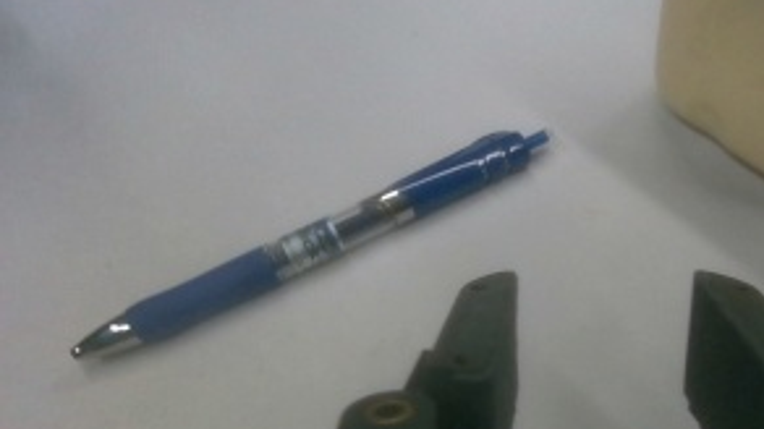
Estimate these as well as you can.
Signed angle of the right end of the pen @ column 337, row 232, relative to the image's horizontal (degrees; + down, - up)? -26
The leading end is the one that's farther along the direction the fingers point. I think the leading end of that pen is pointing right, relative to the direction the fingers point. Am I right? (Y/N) Y
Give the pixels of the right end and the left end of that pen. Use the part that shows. column 545, row 131 and column 76, row 360
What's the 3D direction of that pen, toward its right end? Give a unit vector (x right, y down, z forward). (0.88, -0.46, 0.11)
